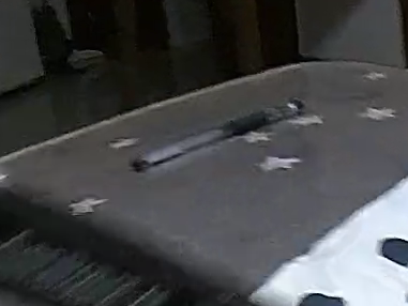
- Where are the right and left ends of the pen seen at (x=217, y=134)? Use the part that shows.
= (x=303, y=104) and (x=132, y=167)
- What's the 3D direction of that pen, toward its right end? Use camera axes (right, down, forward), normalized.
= [0.84, -0.32, 0.43]
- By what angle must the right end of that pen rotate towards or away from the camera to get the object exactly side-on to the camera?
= Turn it 27° towards the camera.
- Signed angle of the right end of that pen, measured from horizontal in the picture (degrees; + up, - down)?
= 20
